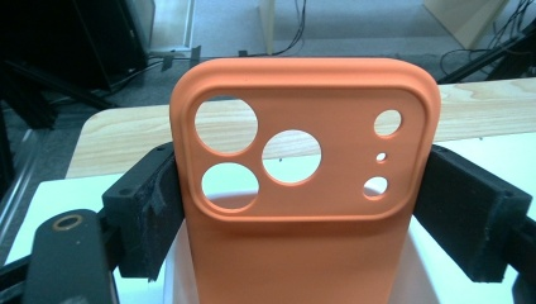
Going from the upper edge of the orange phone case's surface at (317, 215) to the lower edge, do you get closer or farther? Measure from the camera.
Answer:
Farther.
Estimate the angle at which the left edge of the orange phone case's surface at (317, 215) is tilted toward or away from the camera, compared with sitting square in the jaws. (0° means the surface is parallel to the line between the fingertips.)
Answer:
Toward by 1 deg.
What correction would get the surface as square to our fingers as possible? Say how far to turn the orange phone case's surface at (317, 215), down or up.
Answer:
Turn it up by 5 deg.
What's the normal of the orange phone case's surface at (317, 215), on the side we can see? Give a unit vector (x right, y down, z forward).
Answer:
x=0.01, y=0.38, z=-0.92
